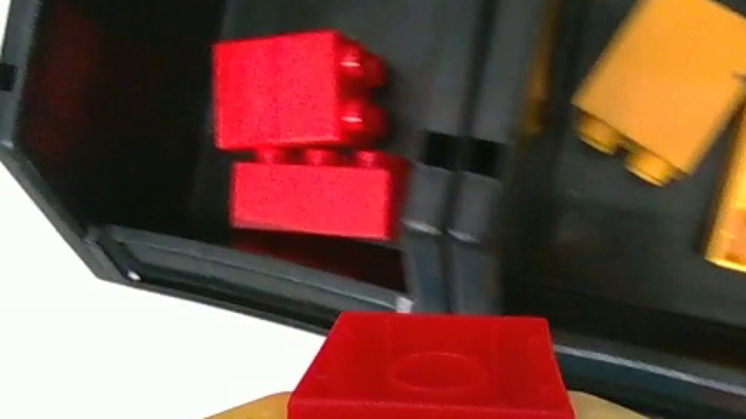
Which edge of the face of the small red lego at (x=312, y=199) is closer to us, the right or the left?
Right.
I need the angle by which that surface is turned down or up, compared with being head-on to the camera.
2 degrees up.
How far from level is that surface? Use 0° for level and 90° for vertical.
1 degree.
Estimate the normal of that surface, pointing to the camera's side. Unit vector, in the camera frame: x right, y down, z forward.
[-0.36, -0.02, -0.93]
